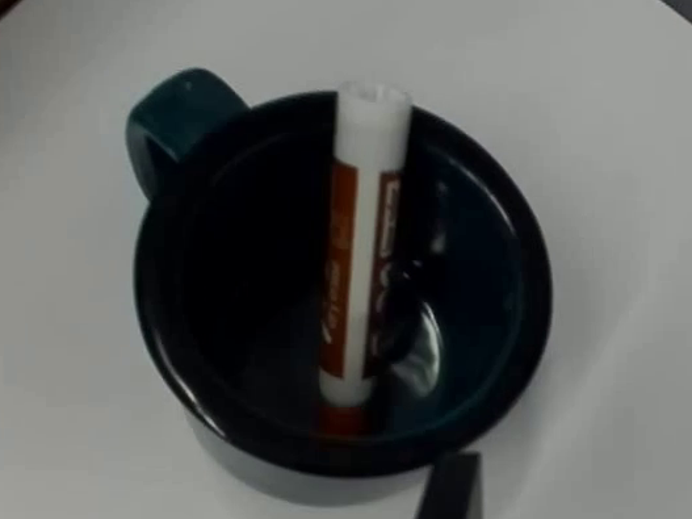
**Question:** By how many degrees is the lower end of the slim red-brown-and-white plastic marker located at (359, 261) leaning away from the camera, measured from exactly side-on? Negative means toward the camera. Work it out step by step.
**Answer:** Ends: lower (342, 433); upper (376, 83)
Axis, upper to lower (right, down, forward): [-0.09, 0.86, 0.50]
Result: 31

